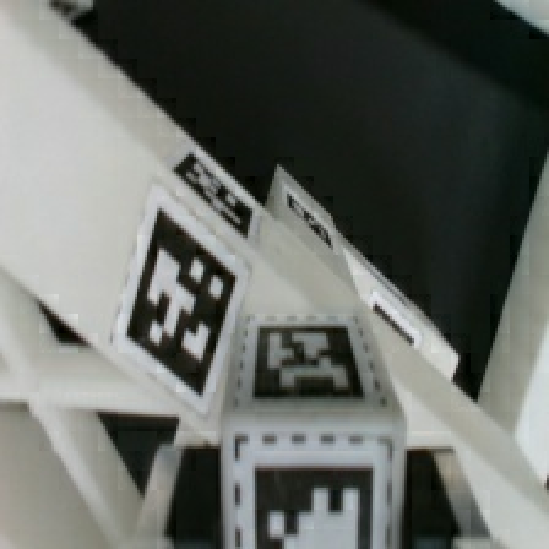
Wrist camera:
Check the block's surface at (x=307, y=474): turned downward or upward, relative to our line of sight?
Down
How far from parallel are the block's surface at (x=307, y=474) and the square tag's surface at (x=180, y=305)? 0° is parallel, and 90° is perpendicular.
2 degrees
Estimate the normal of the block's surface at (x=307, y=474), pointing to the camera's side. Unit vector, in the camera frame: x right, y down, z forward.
(-0.01, 0.24, -0.97)
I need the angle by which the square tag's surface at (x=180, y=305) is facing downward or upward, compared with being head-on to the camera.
Down by 19 degrees
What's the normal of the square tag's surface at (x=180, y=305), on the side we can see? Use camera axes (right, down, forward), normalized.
(-0.02, 0.28, -0.96)
